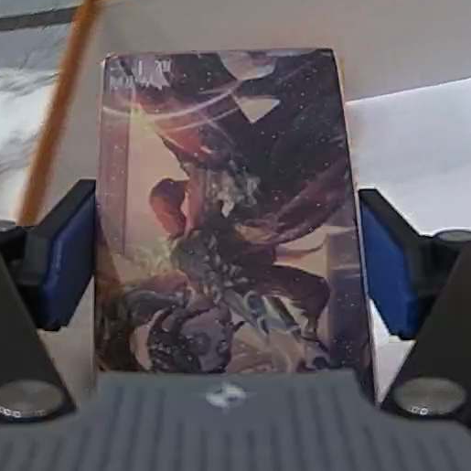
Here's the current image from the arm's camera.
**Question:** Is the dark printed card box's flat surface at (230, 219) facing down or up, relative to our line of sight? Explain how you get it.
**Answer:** Normal (right, down, forward): (0.01, -0.27, -0.96)
Result: Up.

